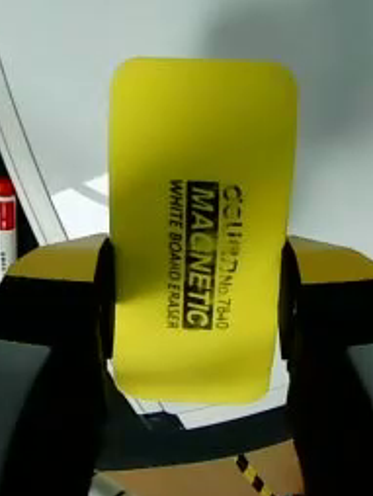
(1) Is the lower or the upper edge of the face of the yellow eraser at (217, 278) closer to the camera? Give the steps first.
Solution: Normal (right, down, forward): (-0.04, 0.36, -0.93)
Result: Upper.
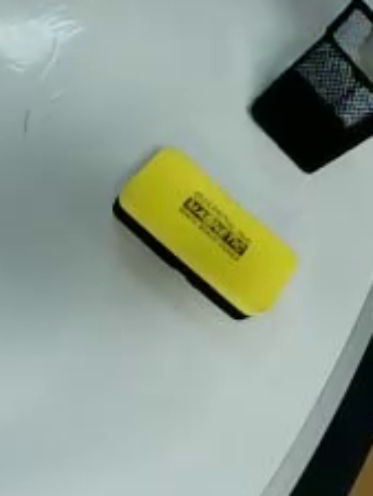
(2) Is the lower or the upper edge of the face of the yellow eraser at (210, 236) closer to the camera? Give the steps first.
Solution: Normal (right, down, forward): (0.28, -0.26, -0.93)
Result: Lower.
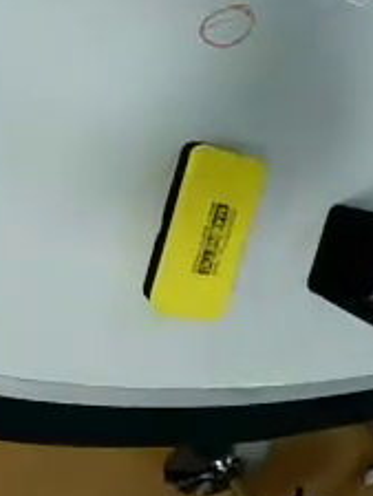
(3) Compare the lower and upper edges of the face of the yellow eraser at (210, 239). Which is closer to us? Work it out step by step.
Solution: Normal (right, down, forward): (0.32, 0.27, -0.91)
Result: Upper.
